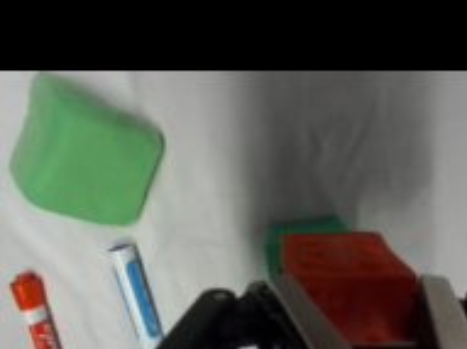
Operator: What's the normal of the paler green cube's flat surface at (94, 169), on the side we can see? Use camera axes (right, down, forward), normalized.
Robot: (0.40, 0.37, -0.84)
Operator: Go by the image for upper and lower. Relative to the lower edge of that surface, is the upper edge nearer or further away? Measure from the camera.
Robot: Nearer
